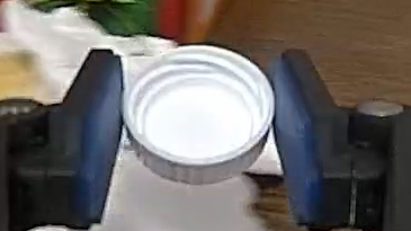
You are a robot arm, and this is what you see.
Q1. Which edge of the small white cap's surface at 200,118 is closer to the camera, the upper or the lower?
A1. the lower edge

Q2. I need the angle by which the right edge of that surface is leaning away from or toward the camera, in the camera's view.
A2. 2° away from the camera

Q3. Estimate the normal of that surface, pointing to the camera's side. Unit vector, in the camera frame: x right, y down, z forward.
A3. (0.03, -0.48, -0.87)

